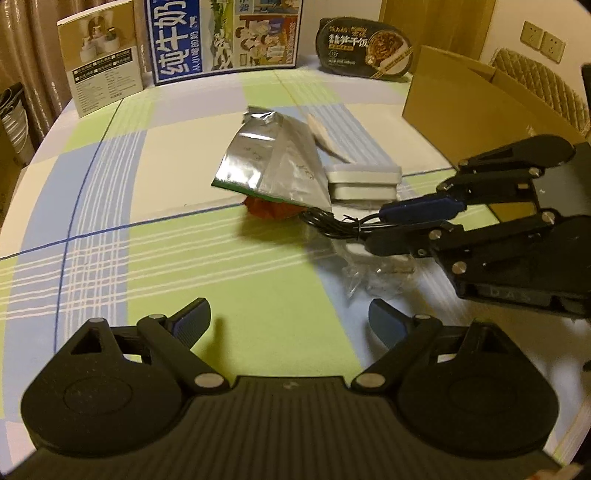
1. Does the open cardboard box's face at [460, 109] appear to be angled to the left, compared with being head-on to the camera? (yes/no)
yes
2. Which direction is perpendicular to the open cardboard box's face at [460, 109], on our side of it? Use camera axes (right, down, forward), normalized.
[-0.95, 0.23, -0.22]
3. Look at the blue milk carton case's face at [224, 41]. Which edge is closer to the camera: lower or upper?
upper
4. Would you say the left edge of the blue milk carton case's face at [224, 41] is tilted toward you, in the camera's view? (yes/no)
yes
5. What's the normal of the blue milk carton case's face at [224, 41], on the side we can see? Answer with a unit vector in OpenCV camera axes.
[0.35, 0.77, -0.53]
